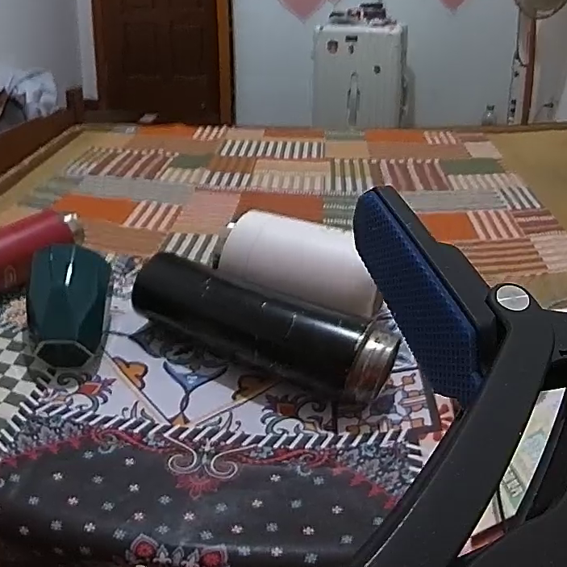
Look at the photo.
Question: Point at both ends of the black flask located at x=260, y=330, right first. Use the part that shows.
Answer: x=386, y=379 and x=138, y=271

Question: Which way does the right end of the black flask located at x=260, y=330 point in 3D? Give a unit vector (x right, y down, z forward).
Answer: [0.85, 0.35, -0.39]

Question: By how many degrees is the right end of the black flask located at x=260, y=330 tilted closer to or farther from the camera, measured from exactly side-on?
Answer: Closer to the camera by 25 degrees.

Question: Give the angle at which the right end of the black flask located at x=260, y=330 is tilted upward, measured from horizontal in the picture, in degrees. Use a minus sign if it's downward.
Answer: -24

